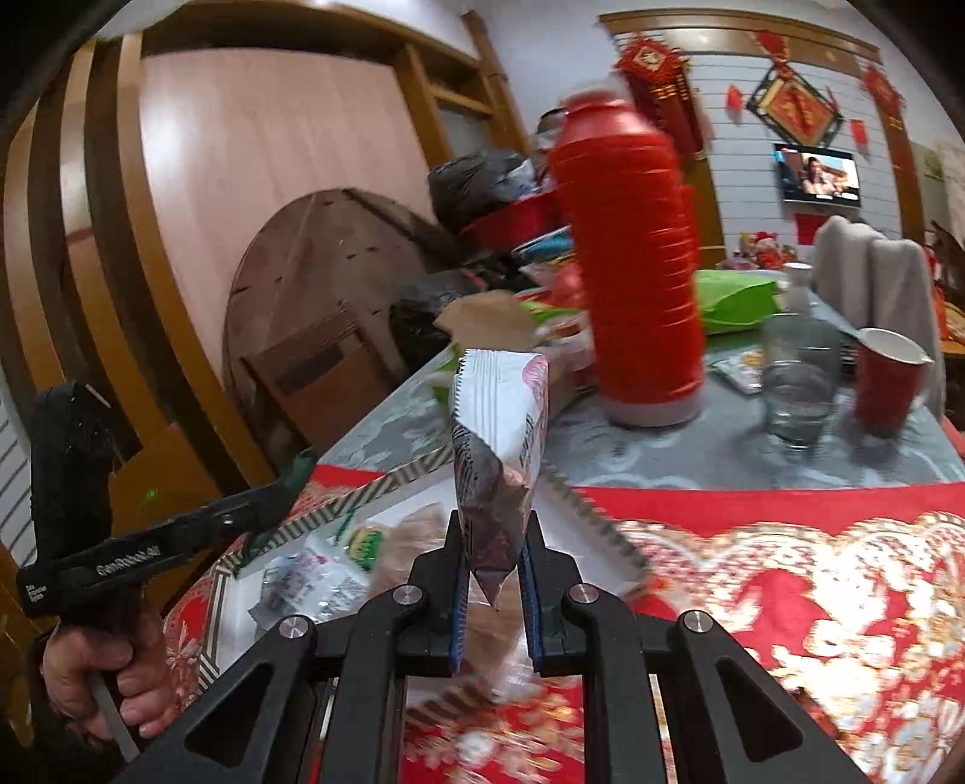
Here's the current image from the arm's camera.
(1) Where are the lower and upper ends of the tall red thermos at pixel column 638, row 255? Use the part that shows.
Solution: column 659, row 427 and column 589, row 90
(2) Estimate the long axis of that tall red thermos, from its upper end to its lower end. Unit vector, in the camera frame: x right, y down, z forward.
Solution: x=0.29, y=0.87, z=0.39
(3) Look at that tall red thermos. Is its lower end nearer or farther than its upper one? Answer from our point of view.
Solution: farther
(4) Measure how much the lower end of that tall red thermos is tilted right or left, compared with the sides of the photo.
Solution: right by 12 degrees
